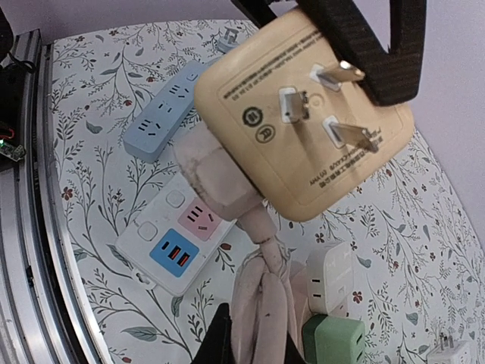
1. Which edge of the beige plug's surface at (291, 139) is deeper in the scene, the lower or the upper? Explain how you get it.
Normal (right, down, forward): [0.01, 0.31, -0.95]
Result: Lower.
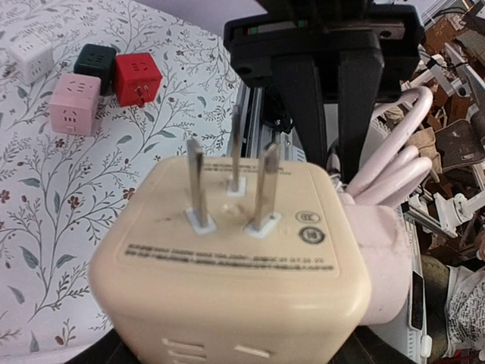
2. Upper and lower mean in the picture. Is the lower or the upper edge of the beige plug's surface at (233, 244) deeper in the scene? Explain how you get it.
Normal (right, down, forward): [0.03, -0.84, -0.54]
Result: Upper.
